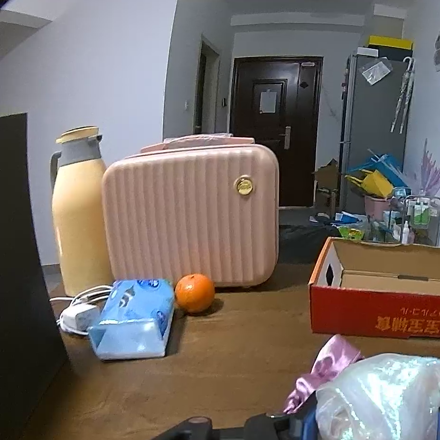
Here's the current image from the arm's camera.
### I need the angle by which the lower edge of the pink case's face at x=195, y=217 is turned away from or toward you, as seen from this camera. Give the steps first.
Normal (right, down, forward): x=-0.18, y=0.23, z=-0.96
Result: Away from me by 13°

